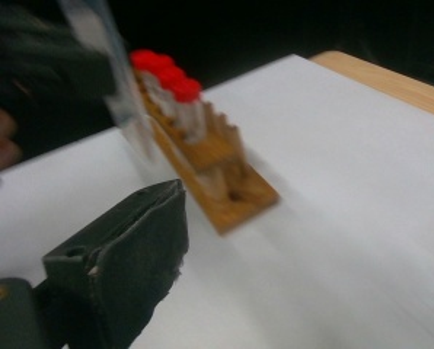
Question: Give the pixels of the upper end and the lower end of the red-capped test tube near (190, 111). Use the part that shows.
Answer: (183, 79) and (196, 141)

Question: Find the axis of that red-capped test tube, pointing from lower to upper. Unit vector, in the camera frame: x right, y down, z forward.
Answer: [-0.13, -0.75, -0.65]

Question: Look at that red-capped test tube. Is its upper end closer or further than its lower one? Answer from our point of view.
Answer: closer

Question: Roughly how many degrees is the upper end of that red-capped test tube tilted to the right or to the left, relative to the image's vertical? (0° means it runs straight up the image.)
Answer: left by 12 deg

